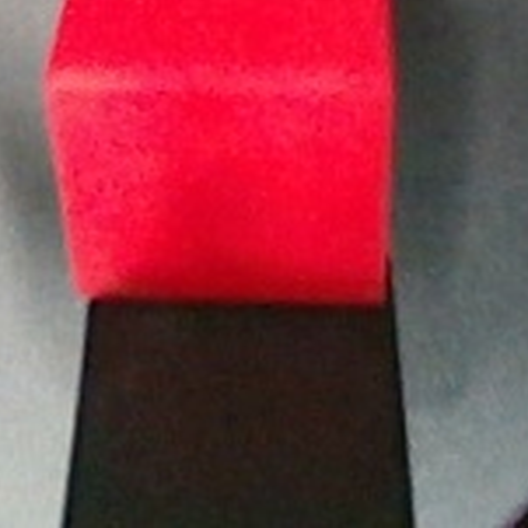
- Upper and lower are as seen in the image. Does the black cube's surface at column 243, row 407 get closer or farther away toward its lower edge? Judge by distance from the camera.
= Closer.
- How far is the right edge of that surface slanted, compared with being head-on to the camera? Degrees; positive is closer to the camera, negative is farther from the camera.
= -1
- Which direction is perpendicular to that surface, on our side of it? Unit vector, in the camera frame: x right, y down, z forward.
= x=0.03, y=-0.61, z=-0.79
